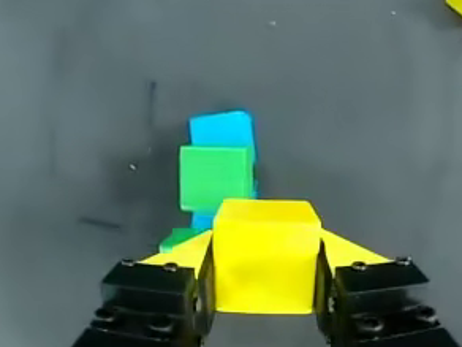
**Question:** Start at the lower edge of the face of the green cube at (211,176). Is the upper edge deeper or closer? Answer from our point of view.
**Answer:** closer

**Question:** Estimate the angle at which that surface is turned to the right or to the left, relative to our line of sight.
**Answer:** left by 12 degrees

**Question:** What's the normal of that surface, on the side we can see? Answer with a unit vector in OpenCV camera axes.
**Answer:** x=-0.15, y=0.13, z=-0.98

